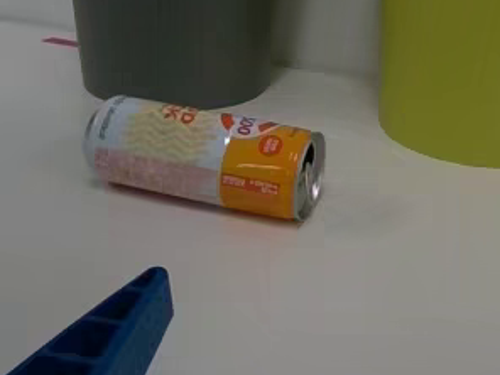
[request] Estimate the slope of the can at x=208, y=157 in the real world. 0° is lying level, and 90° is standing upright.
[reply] 0 deg
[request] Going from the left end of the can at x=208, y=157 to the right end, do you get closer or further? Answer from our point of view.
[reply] closer
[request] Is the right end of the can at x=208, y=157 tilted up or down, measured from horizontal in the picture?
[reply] down
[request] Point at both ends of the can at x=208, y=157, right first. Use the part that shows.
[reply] x=322, y=181 and x=85, y=132
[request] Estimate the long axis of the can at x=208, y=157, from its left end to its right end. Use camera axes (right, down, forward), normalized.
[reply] (0.92, 0.21, -0.34)
